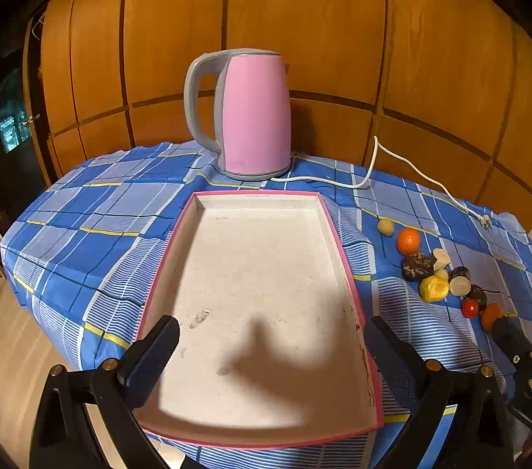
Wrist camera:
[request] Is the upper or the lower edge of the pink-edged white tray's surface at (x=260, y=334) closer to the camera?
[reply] The lower edge
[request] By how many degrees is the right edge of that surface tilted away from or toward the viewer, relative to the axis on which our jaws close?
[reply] 1 degree away from the viewer
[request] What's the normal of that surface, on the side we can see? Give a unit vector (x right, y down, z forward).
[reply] (0.02, -0.76, -0.65)
